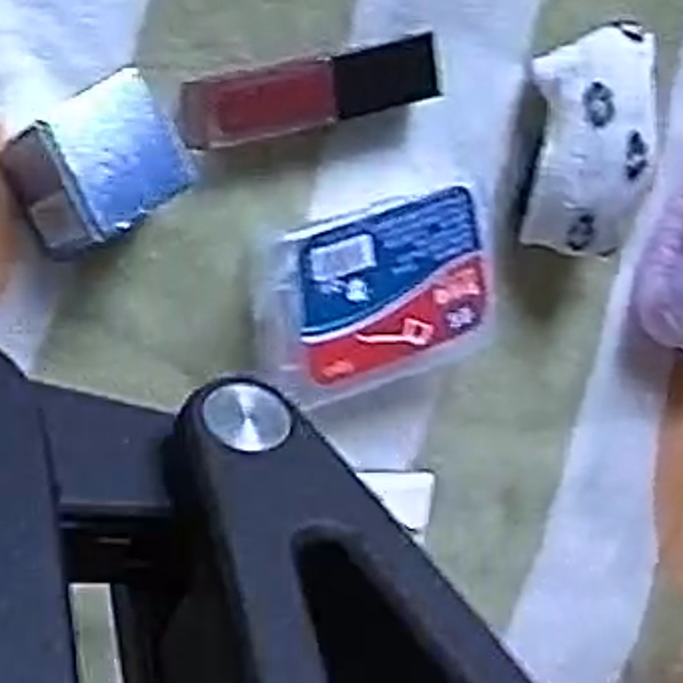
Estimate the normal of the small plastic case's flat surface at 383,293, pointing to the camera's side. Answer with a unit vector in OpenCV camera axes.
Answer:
x=0.49, y=0.07, z=-0.87
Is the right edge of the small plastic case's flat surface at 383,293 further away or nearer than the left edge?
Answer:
further away
